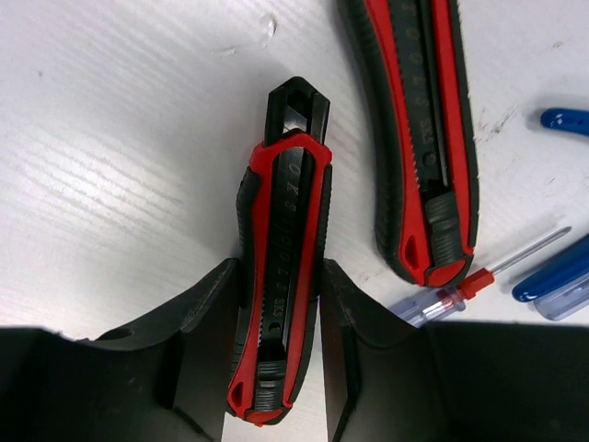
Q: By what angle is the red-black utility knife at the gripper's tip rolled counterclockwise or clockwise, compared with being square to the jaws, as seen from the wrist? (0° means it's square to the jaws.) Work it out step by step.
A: Ends: upper (302, 77); lower (264, 426)
Axis, lower to upper (right, down, forward): x=0.11, y=-0.92, z=-0.38
Fingers: x=0.00, y=-0.76, z=0.65
Result: clockwise by 7 degrees
